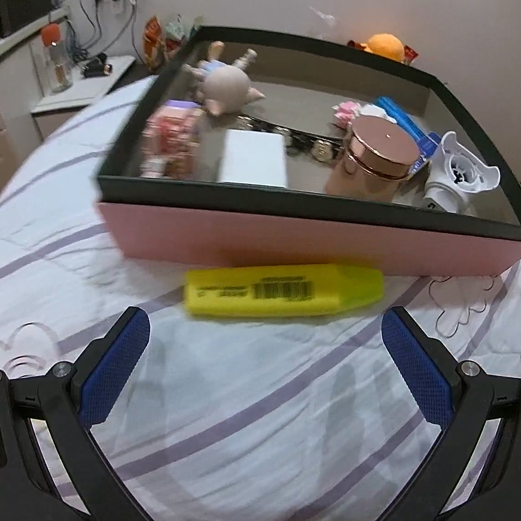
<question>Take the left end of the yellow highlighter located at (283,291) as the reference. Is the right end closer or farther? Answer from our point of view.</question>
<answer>Farther</answer>
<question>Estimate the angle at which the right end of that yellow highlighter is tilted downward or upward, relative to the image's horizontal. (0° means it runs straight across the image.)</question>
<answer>3° upward</answer>
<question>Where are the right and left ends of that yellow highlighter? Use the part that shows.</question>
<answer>(383,284) and (184,293)</answer>
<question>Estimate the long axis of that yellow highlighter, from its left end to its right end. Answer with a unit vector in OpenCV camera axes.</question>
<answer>x=0.99, y=-0.02, z=0.12</answer>
